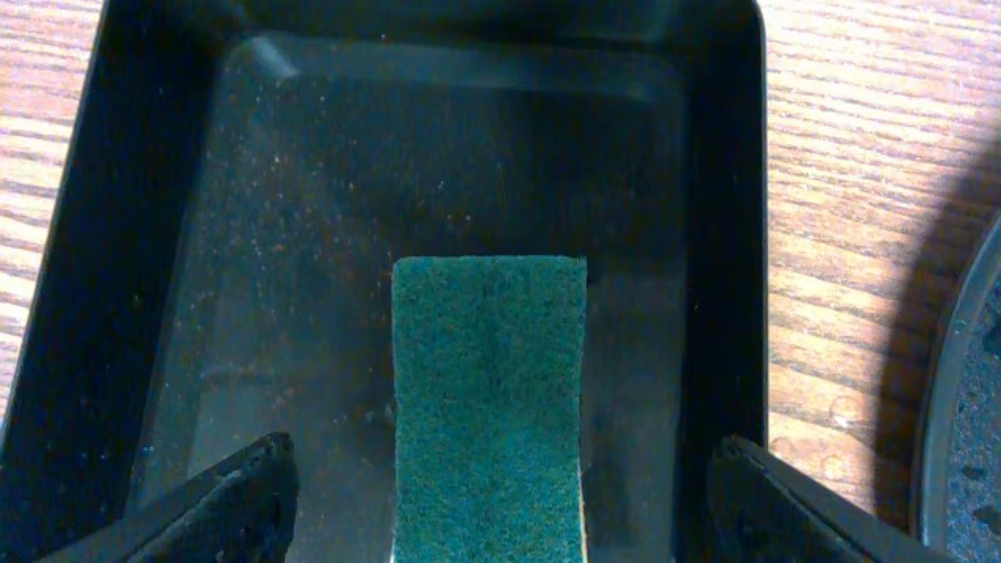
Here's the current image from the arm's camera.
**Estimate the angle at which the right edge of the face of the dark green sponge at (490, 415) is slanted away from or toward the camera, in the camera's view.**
Toward by 1 degree

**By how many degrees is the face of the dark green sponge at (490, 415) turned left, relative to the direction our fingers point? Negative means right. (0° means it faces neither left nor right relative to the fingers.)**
0

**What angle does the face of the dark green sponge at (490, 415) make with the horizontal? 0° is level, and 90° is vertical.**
0 degrees

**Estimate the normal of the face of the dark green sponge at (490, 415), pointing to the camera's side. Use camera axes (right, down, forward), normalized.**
[0.00, -0.18, -0.98]

